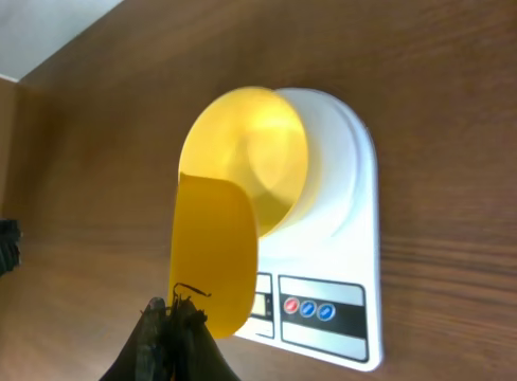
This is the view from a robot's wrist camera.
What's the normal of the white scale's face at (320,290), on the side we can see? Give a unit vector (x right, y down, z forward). (-0.53, 0.01, -0.85)
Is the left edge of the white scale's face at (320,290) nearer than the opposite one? Nope.
